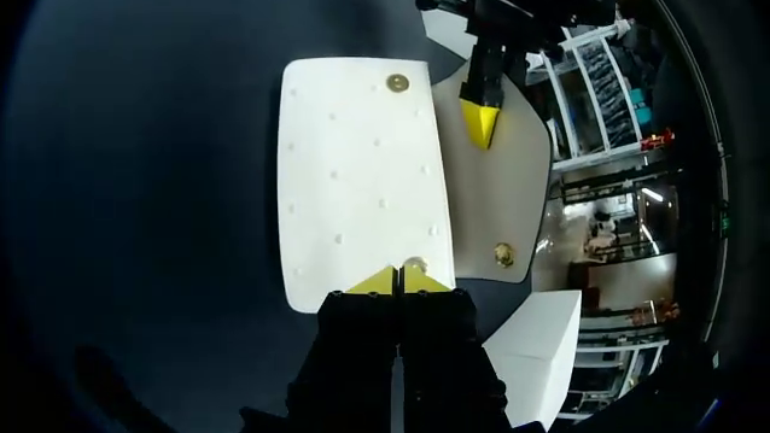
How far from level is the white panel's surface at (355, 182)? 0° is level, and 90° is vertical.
31 degrees.
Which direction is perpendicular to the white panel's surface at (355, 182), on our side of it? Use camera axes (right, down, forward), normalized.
x=0.15, y=-0.05, z=-0.99
